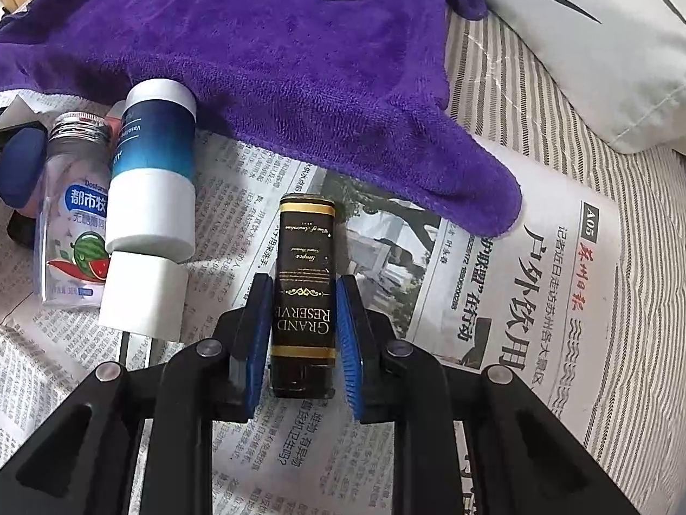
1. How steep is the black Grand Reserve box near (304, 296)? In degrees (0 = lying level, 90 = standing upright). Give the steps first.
Ends: upper (306, 193); lower (302, 398)
Axis, lower to upper (right, down, forward): (-0.02, -0.97, 0.24)
Up: (0.14, -0.28, -0.95)
Result: 2 deg
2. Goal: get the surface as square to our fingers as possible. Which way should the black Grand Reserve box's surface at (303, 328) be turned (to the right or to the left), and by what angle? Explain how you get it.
Normal (right, down, forward): (0.14, -0.22, -0.97)
Fingers: (-0.11, -0.42, 0.90)
Result: Turn it 2 deg left
